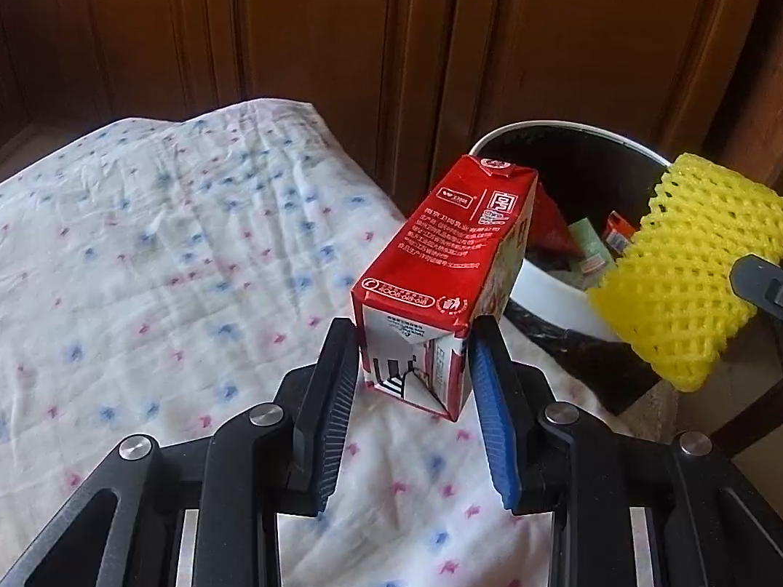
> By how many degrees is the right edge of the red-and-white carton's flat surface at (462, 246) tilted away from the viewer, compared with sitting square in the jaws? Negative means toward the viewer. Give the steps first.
Normal (right, down, forward): x=-0.02, y=-0.64, z=-0.77
Line between the fingertips: x=1.00, y=0.01, z=-0.03
Result: 0
